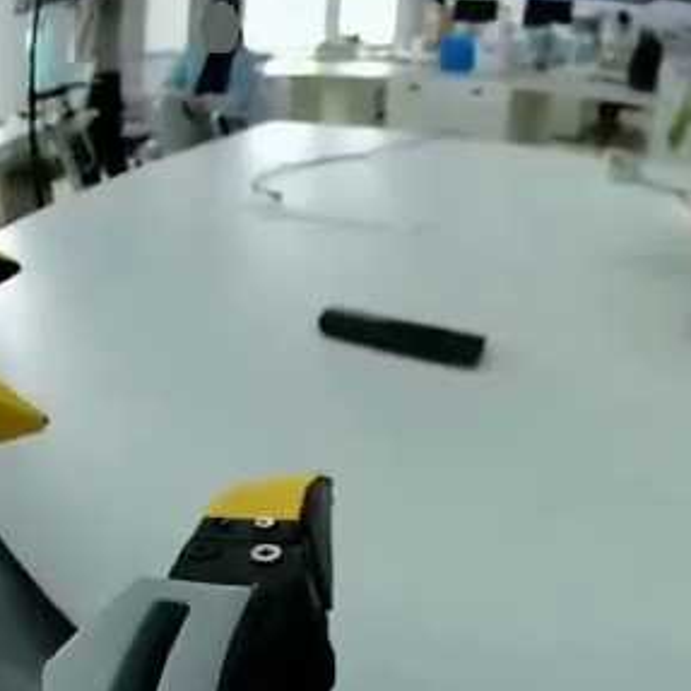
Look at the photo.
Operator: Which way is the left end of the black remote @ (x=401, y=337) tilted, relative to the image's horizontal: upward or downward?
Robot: up
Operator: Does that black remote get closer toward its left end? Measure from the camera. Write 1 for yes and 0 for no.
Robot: 0
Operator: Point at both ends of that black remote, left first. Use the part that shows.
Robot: (x=320, y=318) and (x=482, y=354)
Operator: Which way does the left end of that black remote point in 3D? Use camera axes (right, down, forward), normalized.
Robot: x=-0.86, y=-0.20, z=0.46
